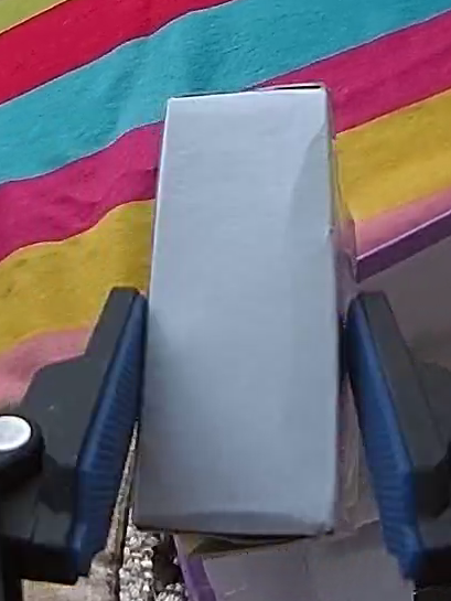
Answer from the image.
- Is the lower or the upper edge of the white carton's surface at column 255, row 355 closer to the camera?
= lower
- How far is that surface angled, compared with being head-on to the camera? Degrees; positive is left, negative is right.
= 5
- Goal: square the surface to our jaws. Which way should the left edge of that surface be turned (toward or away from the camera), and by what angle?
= turn it 5 degrees toward the camera
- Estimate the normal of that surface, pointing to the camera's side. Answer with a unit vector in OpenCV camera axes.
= [-0.13, -0.28, -0.95]
